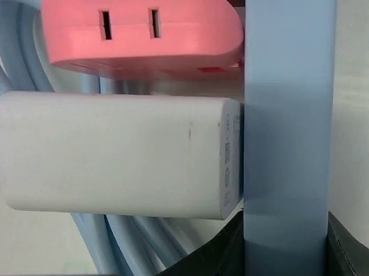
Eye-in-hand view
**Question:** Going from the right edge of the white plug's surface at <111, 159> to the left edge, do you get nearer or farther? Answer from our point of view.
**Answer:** Farther.

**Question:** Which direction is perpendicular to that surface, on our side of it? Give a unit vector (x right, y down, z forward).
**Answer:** (-0.28, -0.01, -0.96)

